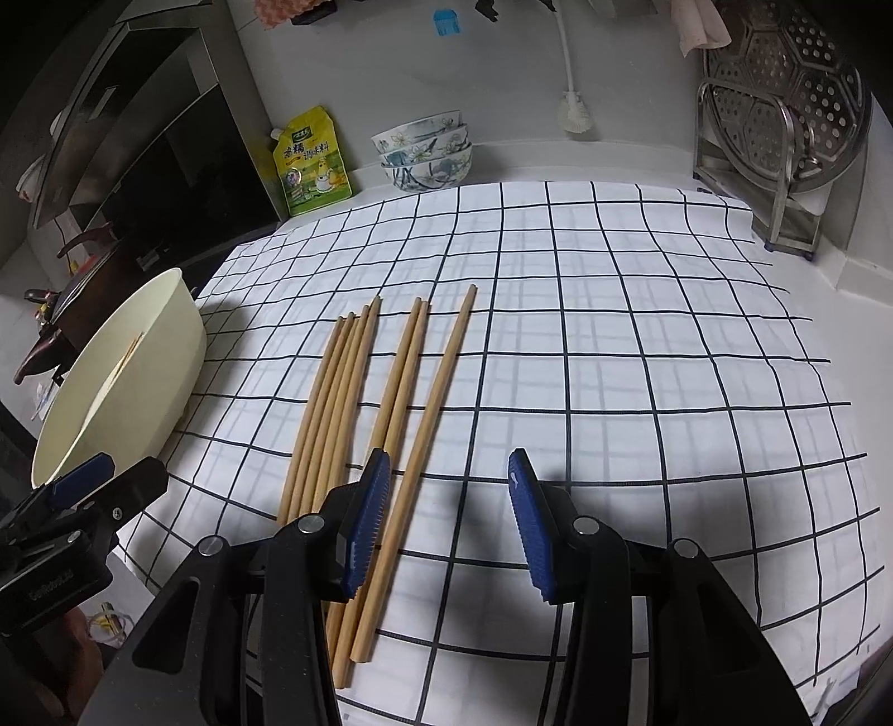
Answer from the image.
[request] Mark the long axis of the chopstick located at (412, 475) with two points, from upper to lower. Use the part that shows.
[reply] (473, 285) and (354, 662)
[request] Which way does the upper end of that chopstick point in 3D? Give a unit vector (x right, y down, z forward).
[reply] (0.24, -0.74, 0.63)
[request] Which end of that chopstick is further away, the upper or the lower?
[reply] The upper end
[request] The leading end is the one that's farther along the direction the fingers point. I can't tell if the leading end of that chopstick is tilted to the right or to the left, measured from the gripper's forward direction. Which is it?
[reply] To the right
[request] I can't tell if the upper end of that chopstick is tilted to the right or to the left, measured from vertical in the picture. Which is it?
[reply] To the right
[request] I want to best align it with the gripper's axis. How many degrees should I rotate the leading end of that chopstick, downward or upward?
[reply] Turn it downward by 38 degrees
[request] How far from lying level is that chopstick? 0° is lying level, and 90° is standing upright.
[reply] 1 degree
